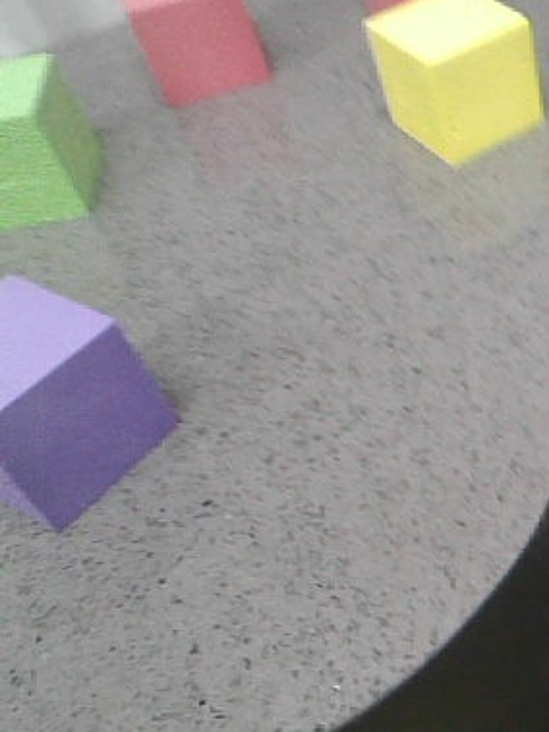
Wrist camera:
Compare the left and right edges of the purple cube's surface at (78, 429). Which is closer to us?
the left edge
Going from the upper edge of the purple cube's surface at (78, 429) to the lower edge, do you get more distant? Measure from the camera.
yes
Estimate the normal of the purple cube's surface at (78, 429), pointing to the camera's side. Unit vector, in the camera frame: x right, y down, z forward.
[0.68, 0.32, -0.65]
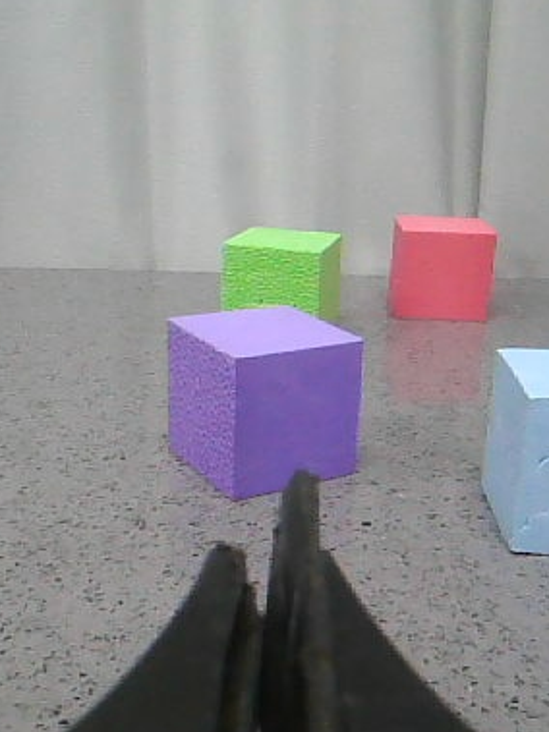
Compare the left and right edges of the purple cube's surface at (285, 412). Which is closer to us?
the left edge
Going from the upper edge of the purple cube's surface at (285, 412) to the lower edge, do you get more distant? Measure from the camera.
yes
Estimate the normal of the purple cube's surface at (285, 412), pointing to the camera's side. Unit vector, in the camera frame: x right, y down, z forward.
[0.51, 0.29, -0.81]
